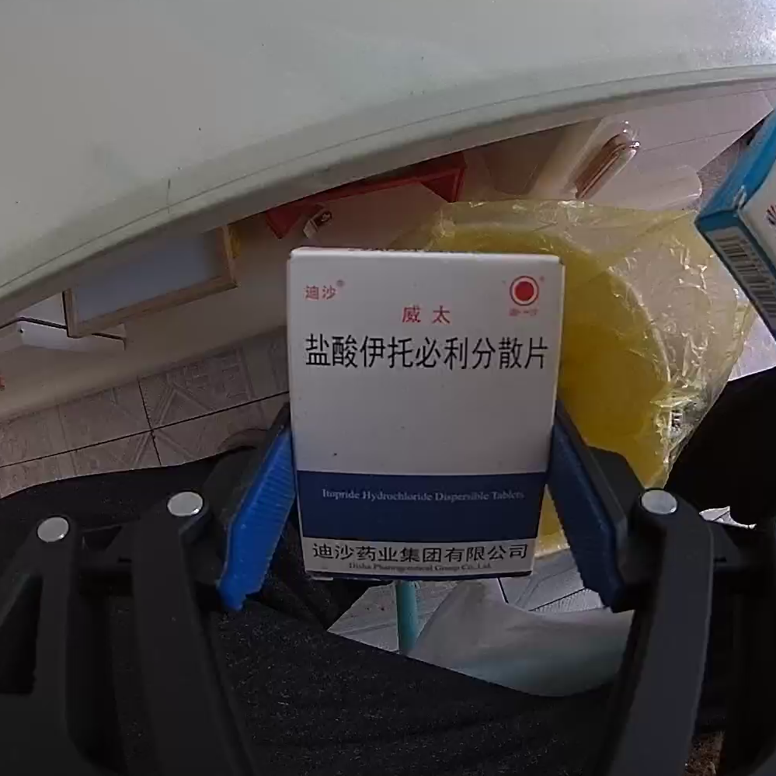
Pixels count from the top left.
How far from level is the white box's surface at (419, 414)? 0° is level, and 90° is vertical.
16°.
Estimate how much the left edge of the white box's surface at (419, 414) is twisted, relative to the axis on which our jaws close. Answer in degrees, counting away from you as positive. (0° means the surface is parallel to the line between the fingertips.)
-1
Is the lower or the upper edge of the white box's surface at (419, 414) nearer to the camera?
The upper edge.
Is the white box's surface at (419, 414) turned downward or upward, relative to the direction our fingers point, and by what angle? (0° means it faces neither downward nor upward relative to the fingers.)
10° upward.
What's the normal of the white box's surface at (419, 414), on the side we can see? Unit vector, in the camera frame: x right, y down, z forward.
(-0.04, 0.30, -0.95)
